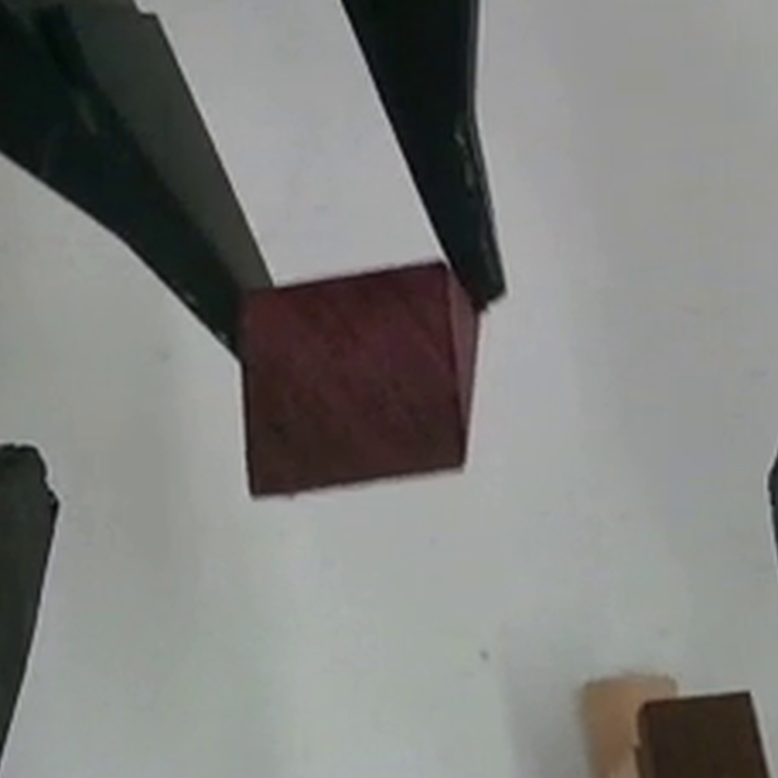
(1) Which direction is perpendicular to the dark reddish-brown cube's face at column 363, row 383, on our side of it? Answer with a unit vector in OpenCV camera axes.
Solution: (-0.19, -0.17, -0.97)
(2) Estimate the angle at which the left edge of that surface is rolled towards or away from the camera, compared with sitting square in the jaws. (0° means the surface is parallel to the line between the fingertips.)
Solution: 8° away
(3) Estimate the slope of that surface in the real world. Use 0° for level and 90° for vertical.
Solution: 21°
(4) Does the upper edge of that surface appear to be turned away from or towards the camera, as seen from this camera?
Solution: away
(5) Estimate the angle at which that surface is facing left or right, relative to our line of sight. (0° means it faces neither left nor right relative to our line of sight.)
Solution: 12° left
